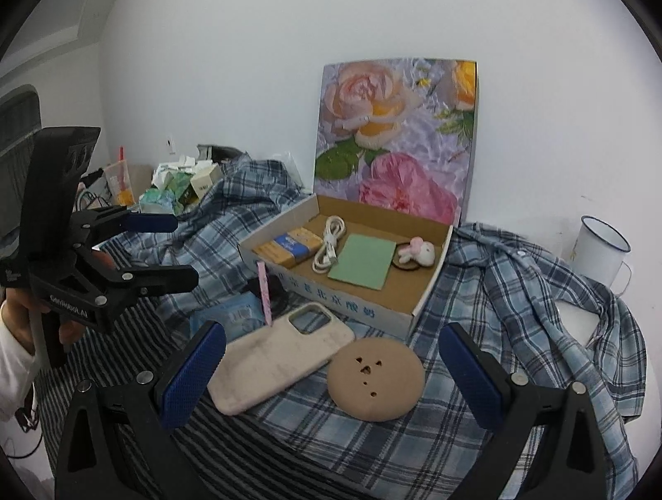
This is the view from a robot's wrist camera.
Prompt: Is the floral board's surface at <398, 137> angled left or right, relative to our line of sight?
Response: Left

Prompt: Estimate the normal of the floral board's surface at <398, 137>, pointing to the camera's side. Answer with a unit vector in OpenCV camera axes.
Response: (-0.58, 0.26, -0.77)

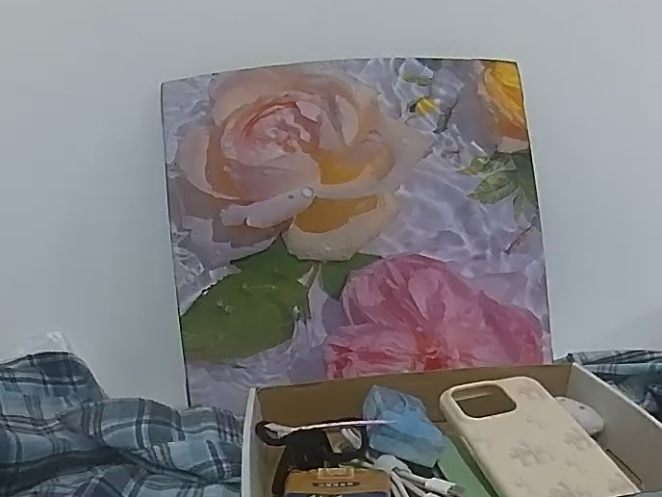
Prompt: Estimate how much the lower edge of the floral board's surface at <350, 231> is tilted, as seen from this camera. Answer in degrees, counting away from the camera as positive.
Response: -10

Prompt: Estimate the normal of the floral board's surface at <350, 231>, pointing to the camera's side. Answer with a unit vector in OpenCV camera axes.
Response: (0.03, -0.15, -0.99)

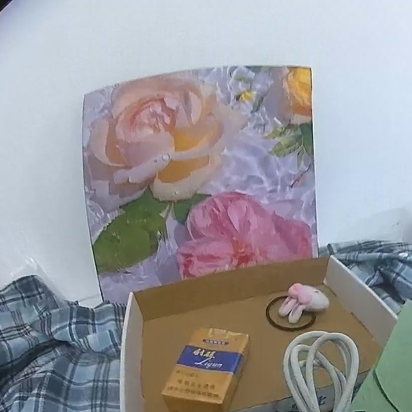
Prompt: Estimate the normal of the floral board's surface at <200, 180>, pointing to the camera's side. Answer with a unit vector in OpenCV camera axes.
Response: (0.03, -0.01, -1.00)

